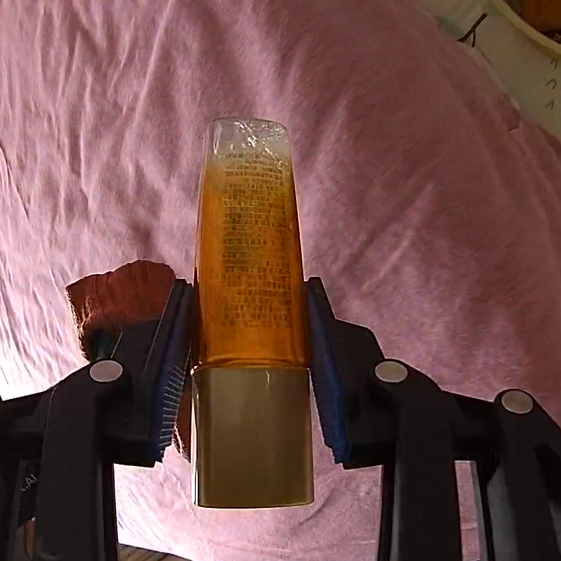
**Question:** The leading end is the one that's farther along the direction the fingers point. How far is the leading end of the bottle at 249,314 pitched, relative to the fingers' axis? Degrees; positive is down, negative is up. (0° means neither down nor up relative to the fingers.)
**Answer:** -43

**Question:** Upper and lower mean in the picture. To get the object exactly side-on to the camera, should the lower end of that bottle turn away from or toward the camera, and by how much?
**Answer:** turn it 19° away from the camera

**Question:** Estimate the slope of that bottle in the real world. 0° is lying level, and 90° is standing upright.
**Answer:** 32°

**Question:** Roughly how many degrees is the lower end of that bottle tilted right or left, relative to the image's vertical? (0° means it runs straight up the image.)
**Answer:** 1° right

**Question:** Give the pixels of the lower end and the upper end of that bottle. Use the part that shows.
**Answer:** 250,507 and 247,118

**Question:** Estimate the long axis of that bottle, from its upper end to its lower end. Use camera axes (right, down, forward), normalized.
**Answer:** [0.04, 0.94, -0.33]

